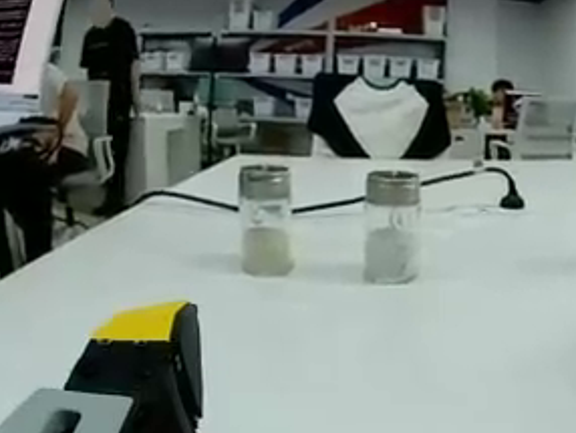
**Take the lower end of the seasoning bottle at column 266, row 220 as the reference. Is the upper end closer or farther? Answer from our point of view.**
closer

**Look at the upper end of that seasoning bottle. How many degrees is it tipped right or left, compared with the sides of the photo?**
0°

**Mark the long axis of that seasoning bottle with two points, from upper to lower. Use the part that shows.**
column 267, row 165 and column 266, row 275

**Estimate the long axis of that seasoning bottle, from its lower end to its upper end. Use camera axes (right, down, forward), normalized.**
(0.03, -0.97, -0.25)

